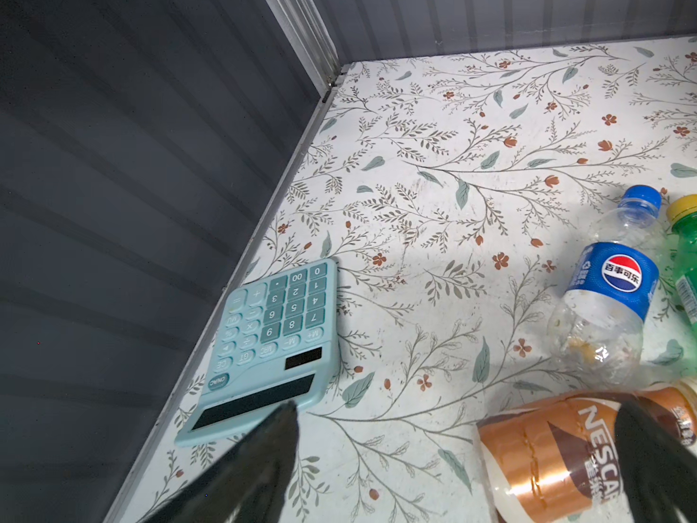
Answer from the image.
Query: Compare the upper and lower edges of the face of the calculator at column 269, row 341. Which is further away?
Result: upper
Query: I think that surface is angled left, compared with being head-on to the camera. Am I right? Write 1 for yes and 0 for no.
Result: 1
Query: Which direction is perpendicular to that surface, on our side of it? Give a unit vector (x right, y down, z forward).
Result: [-0.43, -0.57, -0.70]
